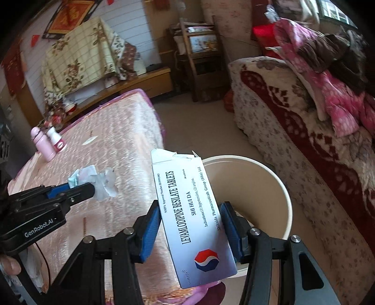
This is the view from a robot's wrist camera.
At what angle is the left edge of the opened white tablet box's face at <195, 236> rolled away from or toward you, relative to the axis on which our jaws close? toward me by 3°
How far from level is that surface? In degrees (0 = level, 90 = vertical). 17°
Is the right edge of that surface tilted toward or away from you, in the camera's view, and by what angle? away from me by 6°
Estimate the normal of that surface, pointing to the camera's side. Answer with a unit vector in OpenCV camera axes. x=0.04, y=-0.60, z=-0.80
